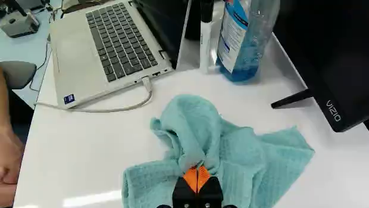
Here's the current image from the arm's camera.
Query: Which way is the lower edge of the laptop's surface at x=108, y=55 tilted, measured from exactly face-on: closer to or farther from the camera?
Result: closer
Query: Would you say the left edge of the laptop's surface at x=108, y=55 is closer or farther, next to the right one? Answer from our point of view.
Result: farther
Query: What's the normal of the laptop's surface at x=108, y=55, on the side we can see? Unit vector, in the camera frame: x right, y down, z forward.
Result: [-0.07, -0.62, -0.78]
